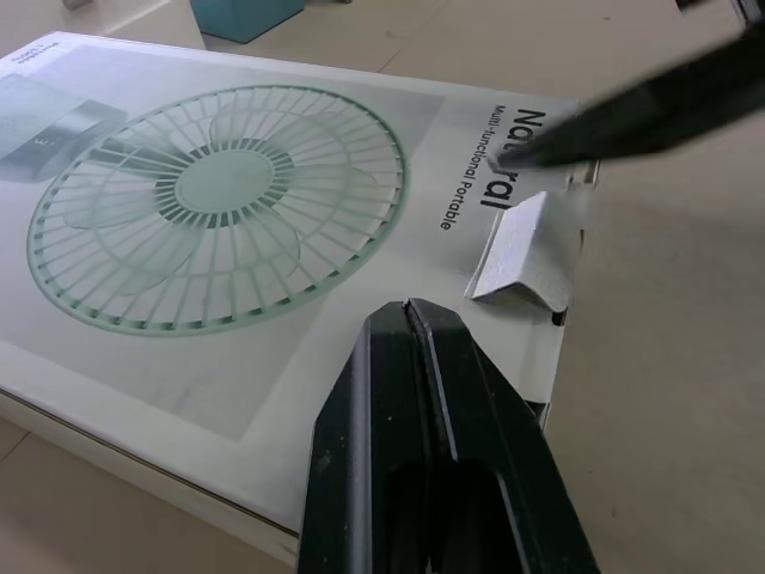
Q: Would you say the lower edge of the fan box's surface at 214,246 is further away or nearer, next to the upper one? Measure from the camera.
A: Nearer.
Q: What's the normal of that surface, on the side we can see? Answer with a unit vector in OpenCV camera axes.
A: [-0.05, -0.63, -0.77]
